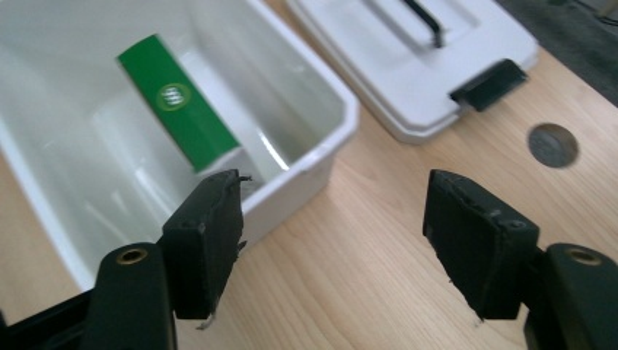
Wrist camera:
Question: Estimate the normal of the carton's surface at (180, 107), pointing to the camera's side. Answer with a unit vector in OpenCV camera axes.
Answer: (-0.04, -0.31, -0.95)

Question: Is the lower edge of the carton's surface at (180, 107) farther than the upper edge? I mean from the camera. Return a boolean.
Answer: false

